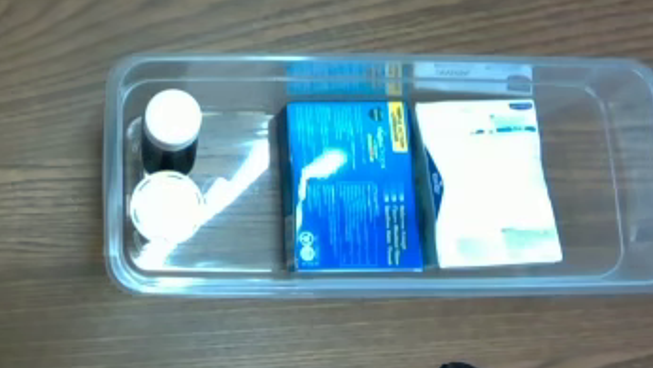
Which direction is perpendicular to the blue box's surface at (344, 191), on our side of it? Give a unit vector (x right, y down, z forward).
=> [0.28, -0.16, -0.95]
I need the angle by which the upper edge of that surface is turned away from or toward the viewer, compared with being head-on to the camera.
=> Away by 9 degrees
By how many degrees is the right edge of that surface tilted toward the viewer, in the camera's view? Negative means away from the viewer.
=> -18
